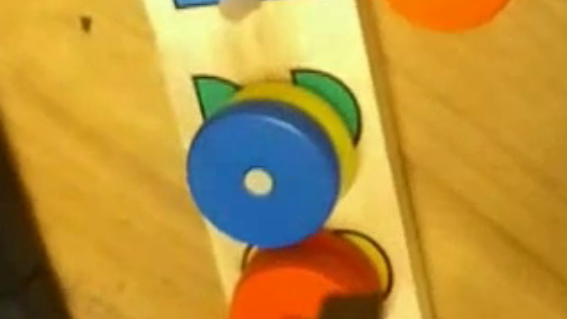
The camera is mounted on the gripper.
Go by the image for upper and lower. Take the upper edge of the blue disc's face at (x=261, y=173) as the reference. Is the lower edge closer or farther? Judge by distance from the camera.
Farther
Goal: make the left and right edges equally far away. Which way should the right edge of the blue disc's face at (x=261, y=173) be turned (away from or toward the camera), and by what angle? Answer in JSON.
{"turn": "away", "degrees": 18}
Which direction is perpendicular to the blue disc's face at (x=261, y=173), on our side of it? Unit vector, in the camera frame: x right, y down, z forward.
(-0.26, 0.39, -0.88)
